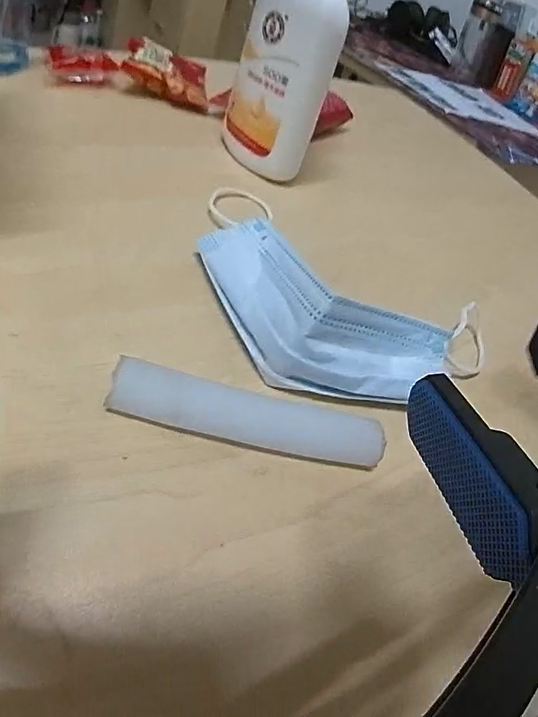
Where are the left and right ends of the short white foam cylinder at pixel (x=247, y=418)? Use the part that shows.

(x=110, y=382) and (x=386, y=446)

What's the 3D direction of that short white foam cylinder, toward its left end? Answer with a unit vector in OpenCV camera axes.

x=-0.95, y=-0.24, z=-0.19

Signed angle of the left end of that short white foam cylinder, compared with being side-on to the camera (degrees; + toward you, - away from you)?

11

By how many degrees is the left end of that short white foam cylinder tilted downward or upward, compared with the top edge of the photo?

13 degrees up

